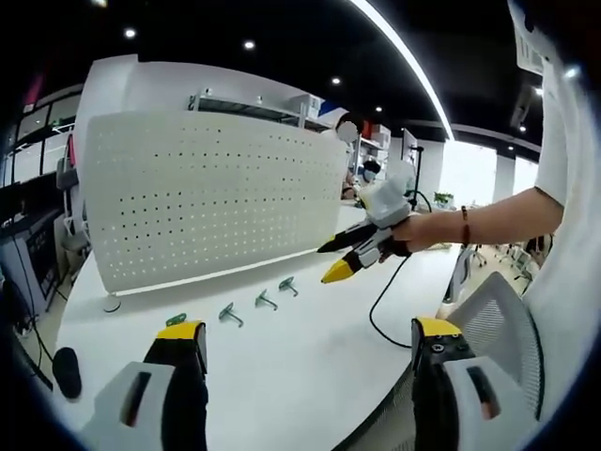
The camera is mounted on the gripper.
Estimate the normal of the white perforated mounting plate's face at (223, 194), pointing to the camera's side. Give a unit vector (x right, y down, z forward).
[0.64, 0.27, -0.71]
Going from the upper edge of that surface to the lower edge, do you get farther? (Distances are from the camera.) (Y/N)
Y
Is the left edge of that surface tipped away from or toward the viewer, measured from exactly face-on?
Toward
